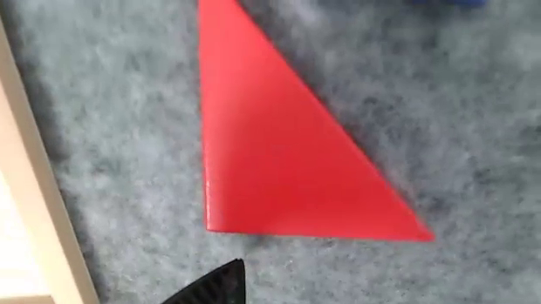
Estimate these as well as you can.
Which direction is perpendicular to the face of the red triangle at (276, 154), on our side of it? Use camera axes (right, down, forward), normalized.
[0.01, 0.27, -0.96]

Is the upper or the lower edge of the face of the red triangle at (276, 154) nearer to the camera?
The upper edge.

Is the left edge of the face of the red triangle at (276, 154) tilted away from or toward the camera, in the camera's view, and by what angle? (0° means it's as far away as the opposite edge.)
Toward the camera by 1°.

